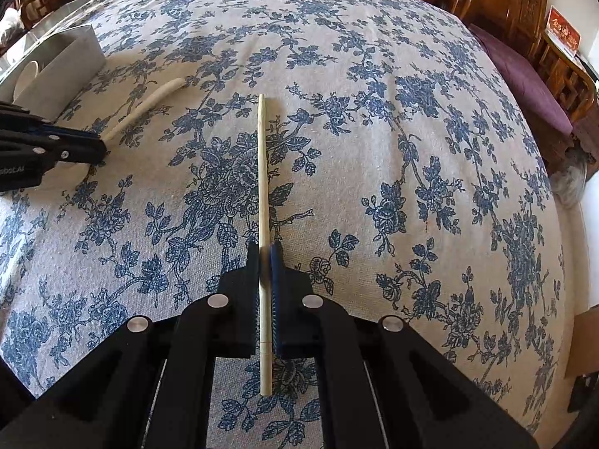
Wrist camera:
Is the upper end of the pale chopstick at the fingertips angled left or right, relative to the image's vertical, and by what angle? left by 1 deg
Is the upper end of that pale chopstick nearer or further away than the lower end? further away
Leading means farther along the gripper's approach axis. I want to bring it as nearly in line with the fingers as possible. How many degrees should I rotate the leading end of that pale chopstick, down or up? turn it down by 42 deg
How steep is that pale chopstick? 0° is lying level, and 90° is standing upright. 4 deg
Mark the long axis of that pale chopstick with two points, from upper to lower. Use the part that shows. (260,94) and (268,395)
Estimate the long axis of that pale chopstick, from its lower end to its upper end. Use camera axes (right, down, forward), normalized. (-0.09, -0.90, 0.42)
